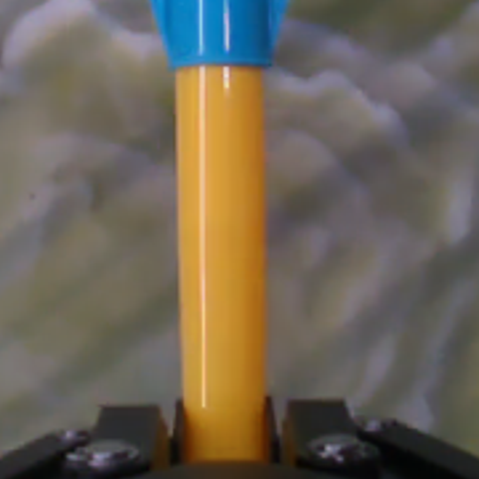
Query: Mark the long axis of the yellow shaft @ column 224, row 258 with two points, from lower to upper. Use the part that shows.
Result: column 227, row 460 and column 221, row 67
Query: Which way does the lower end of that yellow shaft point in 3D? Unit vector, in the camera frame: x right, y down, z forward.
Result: x=0.02, y=1.00, z=0.01
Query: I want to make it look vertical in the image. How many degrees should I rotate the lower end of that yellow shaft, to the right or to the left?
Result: Turn it left by 1°
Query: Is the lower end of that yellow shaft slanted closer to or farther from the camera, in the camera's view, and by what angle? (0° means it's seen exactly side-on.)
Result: Farther by 2°
